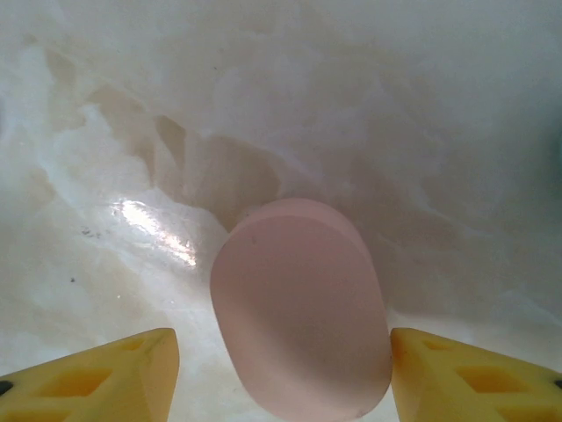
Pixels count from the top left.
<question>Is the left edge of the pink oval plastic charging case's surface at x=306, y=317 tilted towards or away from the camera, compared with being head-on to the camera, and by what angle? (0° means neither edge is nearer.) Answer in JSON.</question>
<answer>{"direction": "away", "degrees": 6}</answer>
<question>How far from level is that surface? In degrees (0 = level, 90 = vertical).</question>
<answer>2°.</answer>
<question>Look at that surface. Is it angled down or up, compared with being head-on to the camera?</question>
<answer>Down.</answer>
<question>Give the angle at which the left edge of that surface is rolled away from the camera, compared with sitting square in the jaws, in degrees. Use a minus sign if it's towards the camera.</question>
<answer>9</answer>
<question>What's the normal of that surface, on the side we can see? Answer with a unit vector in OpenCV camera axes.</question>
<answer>[-0.15, 0.23, -0.96]</answer>
